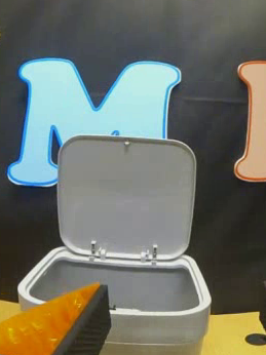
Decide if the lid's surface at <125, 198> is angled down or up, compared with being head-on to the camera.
Down
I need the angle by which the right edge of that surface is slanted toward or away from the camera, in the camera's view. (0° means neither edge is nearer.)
Toward the camera by 5 degrees
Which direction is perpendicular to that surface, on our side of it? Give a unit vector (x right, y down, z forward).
(-0.07, 0.23, -0.97)
